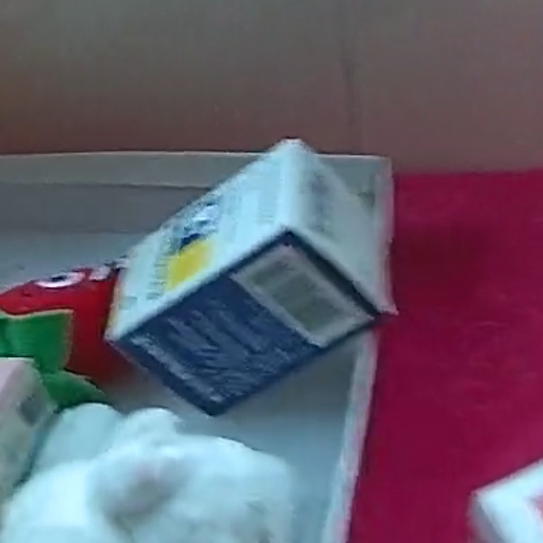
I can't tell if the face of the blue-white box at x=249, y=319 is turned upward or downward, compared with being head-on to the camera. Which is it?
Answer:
down
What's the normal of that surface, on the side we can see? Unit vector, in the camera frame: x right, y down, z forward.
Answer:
(-0.05, 0.61, -0.79)
